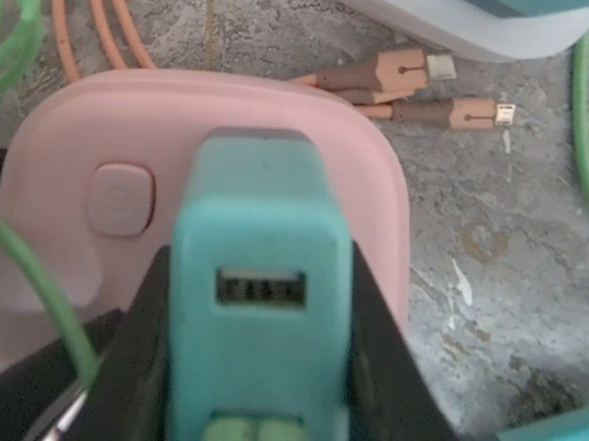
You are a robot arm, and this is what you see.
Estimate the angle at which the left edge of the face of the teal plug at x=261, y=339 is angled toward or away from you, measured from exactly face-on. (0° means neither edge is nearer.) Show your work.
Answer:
Normal (right, down, forward): (0.07, 0.34, -0.94)
Result: 0°.
